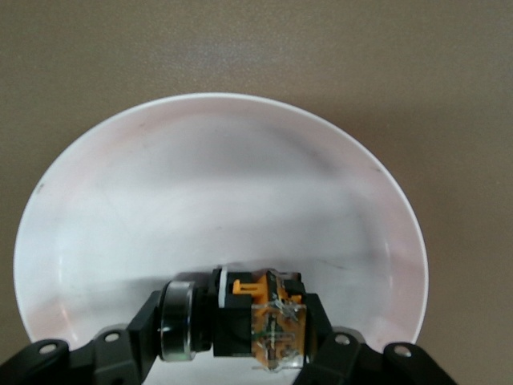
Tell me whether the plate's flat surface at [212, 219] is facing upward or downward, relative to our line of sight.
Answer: Down
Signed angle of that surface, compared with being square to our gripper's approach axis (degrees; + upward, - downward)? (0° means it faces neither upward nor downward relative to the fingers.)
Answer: -9
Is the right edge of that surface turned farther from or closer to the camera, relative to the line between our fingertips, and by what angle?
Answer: Closer by 1°
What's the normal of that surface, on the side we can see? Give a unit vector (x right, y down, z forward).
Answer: x=-0.01, y=0.27, z=-0.96
